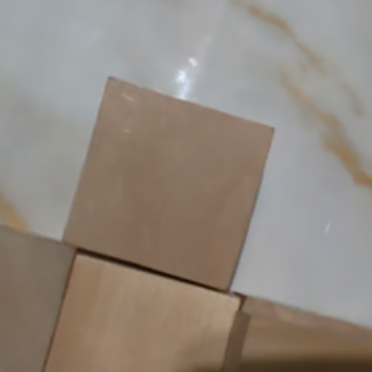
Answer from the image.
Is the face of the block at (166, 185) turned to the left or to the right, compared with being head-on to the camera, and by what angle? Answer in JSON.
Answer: {"direction": "none", "degrees": 0}
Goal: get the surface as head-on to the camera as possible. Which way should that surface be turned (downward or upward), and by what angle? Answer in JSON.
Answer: {"turn": "down", "degrees": 5}
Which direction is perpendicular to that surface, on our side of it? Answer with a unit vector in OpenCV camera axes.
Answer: x=0.03, y=-0.08, z=-1.00
